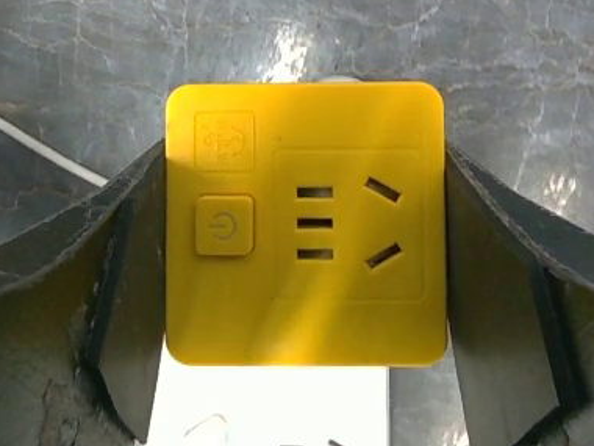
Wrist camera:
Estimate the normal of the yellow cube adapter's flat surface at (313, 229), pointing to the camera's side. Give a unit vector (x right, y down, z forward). x=-0.06, y=0.12, z=-0.99
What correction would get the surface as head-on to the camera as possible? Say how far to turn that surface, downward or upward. turn it 8° up
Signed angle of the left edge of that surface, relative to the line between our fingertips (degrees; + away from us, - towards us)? 2
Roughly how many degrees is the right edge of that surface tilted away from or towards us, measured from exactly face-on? 2° towards
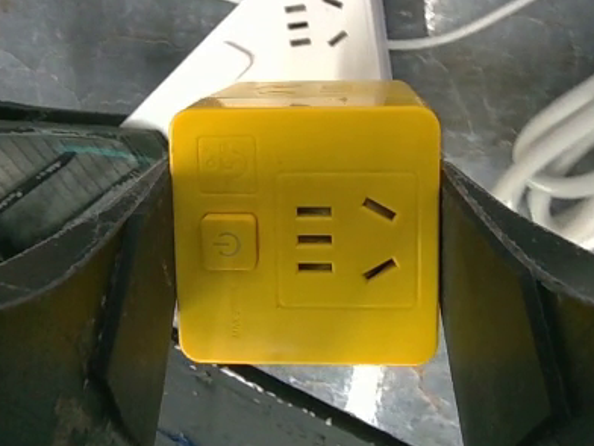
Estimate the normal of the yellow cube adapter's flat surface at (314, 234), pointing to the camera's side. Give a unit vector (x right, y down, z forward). x=-0.10, y=0.26, z=-0.96
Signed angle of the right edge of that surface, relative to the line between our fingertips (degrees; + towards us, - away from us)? 4
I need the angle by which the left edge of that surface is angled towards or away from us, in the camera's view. 4° away
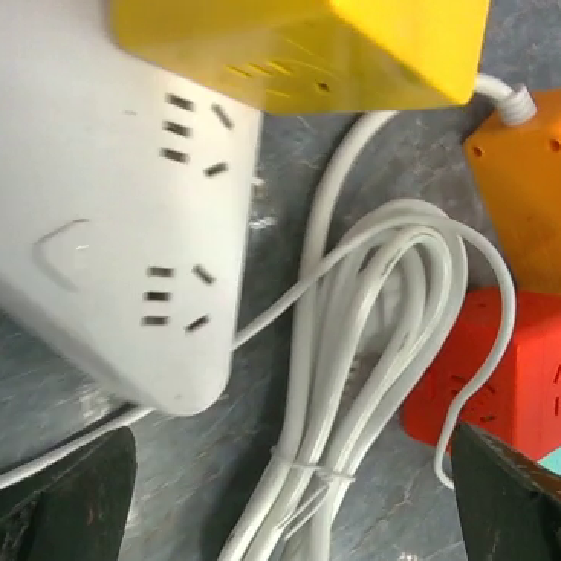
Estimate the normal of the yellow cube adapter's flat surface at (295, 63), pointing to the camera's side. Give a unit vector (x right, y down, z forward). x=-0.16, y=0.99, z=0.00
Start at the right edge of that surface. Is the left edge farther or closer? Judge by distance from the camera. farther
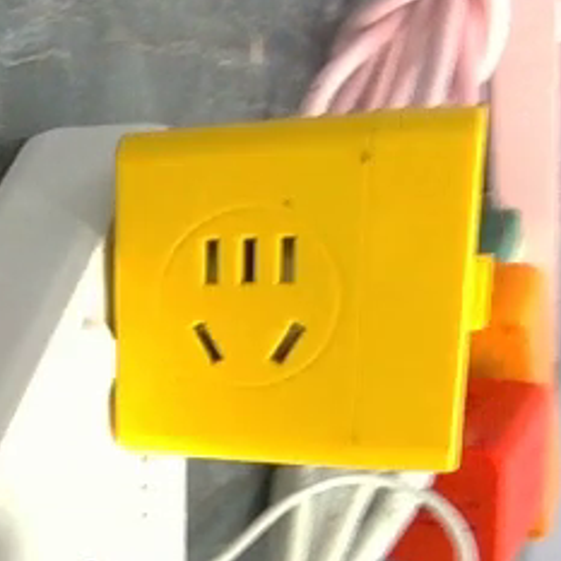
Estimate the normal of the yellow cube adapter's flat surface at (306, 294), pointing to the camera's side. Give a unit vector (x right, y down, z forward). x=-0.20, y=0.07, z=-0.98
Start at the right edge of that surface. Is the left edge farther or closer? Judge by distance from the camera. farther
